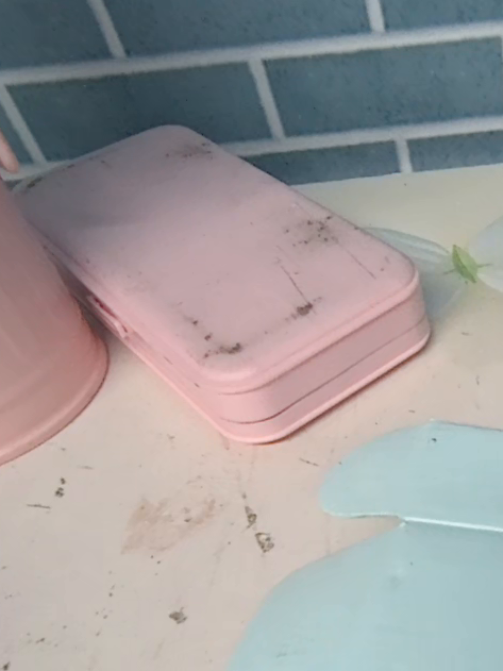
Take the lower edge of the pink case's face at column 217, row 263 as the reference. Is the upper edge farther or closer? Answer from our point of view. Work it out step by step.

Normal (right, down, forward): (-0.31, -0.79, -0.52)
Result: Farther

